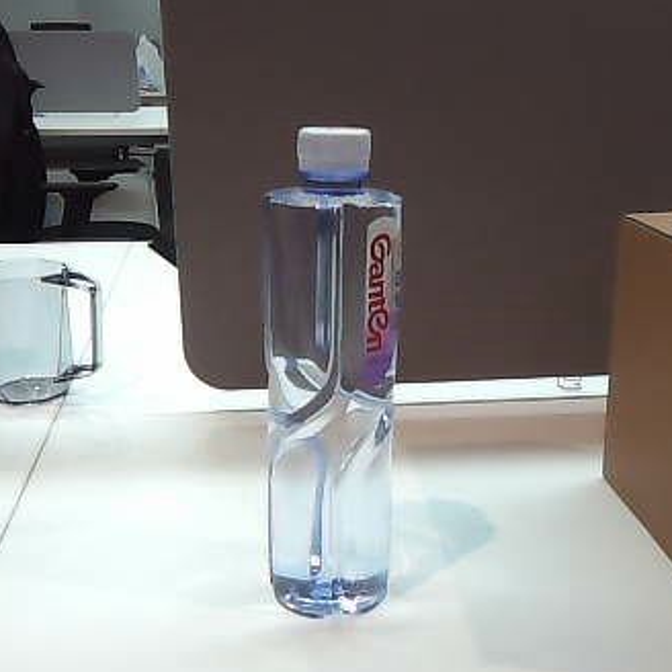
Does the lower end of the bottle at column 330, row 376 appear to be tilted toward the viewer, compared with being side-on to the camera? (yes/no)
No

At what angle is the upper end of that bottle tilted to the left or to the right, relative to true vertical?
0 degrees

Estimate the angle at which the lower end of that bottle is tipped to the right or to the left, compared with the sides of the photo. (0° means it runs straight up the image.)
0 degrees

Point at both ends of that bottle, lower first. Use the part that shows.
column 328, row 617 and column 332, row 130

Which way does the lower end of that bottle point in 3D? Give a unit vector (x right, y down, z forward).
x=-0.01, y=0.95, z=0.30

